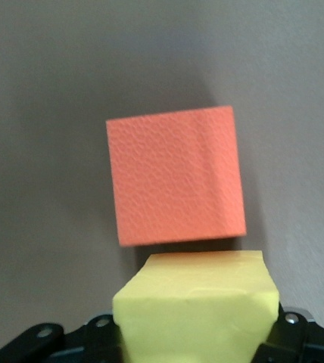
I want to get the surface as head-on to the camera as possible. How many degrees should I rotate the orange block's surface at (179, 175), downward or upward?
turn it down by 2°

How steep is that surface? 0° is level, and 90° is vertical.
1°

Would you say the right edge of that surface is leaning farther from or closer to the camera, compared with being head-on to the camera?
closer

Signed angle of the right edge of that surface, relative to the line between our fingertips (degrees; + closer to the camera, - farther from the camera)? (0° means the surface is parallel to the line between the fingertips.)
3

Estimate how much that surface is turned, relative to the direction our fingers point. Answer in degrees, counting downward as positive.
-7

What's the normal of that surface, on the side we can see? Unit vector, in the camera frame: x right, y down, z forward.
[-0.25, -0.01, -0.97]

